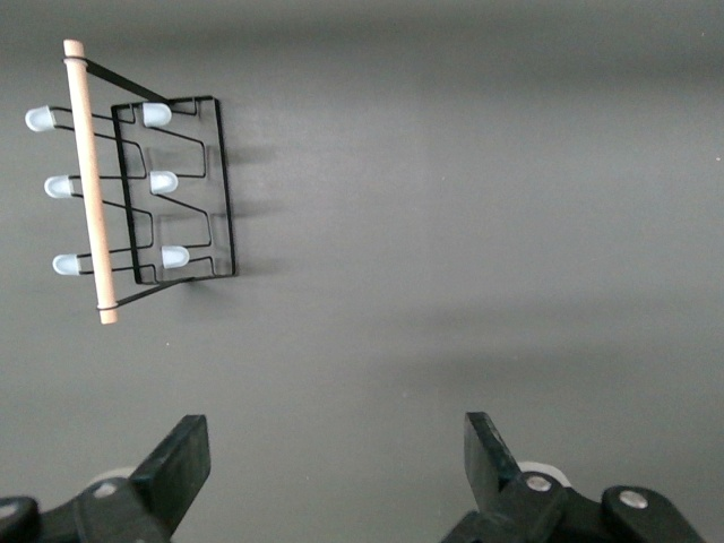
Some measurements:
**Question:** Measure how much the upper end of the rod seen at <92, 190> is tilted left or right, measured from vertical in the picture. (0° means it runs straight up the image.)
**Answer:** 7 deg left

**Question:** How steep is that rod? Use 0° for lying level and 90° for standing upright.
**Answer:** 2 deg

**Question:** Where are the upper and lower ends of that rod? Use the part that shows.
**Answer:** <72, 40> and <109, 323>

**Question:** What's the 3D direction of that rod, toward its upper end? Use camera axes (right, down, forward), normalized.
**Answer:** [-0.03, -0.99, -0.15]

